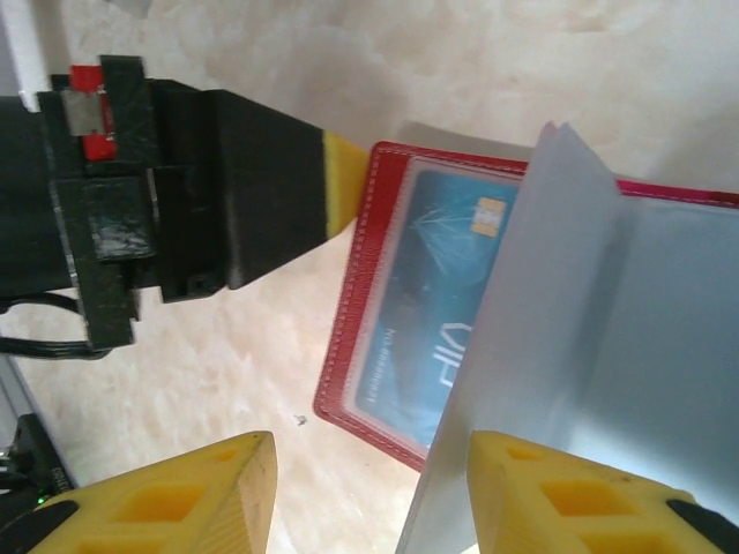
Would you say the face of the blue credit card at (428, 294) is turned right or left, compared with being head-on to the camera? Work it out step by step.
Normal (right, down, forward): [-0.54, -0.04, -0.84]
Result: left

